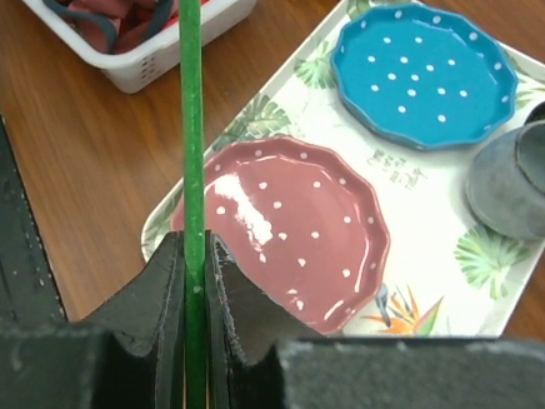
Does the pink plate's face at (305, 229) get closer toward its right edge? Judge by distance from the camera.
No.
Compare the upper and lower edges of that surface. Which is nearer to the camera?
The lower edge.
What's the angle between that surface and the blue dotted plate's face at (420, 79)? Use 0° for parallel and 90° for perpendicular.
2 degrees.
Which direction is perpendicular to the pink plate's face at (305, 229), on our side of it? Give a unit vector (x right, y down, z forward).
[0.10, -0.39, -0.92]
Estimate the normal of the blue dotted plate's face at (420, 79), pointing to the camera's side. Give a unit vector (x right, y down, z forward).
[0.12, -0.41, -0.90]
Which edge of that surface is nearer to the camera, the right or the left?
The left edge.
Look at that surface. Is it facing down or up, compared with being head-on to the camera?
Up.
